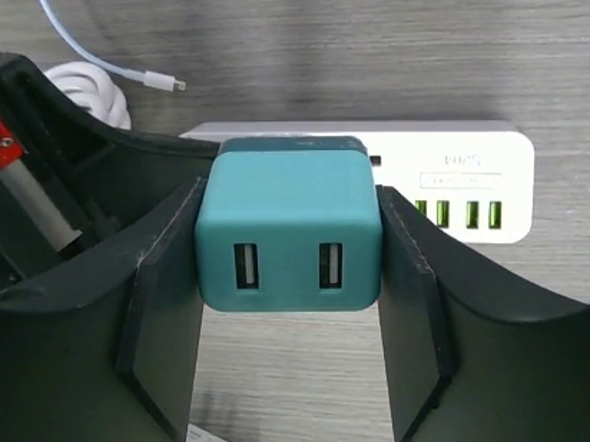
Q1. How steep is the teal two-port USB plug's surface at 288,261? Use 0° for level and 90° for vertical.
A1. 12 degrees

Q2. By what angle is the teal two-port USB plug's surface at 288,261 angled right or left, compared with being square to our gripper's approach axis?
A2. 1 degree left

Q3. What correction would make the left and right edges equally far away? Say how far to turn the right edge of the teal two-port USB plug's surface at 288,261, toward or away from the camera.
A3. turn it 3 degrees away from the camera

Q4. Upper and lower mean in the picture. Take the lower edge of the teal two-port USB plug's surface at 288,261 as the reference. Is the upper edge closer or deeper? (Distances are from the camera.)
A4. closer

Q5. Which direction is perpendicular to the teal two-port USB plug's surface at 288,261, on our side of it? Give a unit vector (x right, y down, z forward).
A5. x=-0.03, y=0.47, z=-0.88

